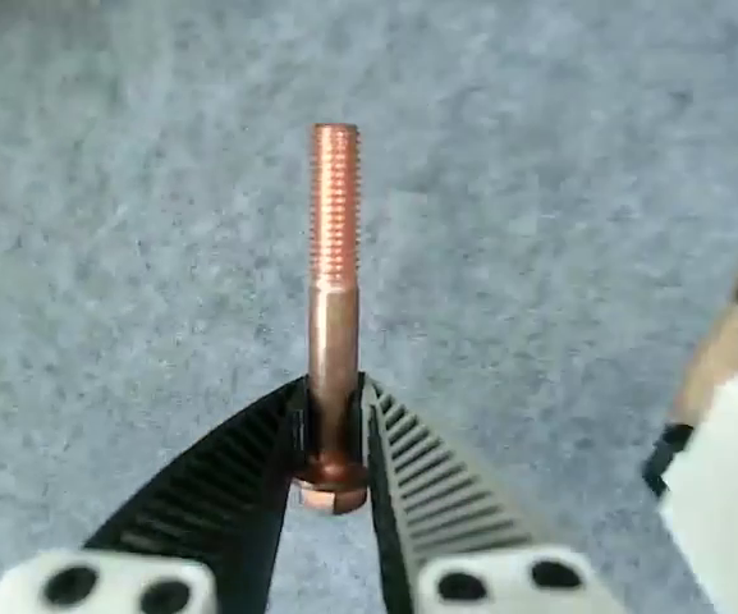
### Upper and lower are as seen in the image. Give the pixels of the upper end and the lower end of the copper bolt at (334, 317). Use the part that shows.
(338, 124) and (330, 512)

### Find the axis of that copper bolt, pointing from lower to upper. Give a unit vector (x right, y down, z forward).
[0.03, -0.99, -0.10]

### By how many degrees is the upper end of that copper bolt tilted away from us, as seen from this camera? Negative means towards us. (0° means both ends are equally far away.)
-7

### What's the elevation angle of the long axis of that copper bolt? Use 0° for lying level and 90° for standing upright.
16°

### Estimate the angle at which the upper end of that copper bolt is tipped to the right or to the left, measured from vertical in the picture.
1° right

